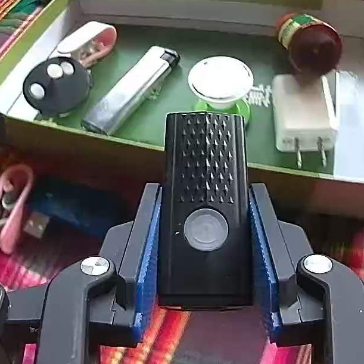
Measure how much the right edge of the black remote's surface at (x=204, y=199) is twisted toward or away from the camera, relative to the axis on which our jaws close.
2° toward the camera
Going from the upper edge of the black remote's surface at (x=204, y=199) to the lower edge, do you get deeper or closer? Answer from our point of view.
Closer
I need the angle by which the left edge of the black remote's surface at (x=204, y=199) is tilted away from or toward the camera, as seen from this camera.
1° away from the camera
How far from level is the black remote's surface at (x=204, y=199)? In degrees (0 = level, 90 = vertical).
9°
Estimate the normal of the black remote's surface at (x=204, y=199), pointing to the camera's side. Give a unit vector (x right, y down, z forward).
x=-0.08, y=-0.36, z=-0.93
